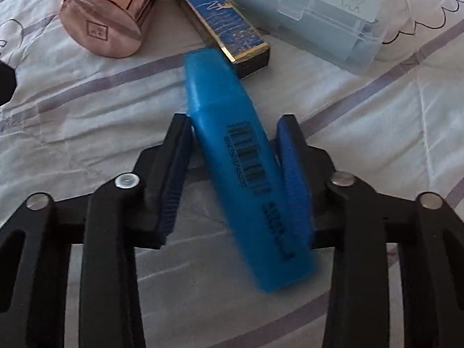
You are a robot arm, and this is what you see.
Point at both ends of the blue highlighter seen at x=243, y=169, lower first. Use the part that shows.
x=288, y=285 and x=201, y=49
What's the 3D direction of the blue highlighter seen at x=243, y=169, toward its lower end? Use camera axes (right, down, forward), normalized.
x=0.32, y=0.93, z=-0.19
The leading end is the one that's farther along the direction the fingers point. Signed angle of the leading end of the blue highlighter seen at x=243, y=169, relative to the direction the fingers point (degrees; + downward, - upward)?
-40
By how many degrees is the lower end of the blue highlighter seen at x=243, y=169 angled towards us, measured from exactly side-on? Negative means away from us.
13
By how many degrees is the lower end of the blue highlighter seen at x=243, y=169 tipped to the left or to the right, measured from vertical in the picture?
20° right
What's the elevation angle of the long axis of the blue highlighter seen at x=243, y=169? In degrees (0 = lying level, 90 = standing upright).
5°
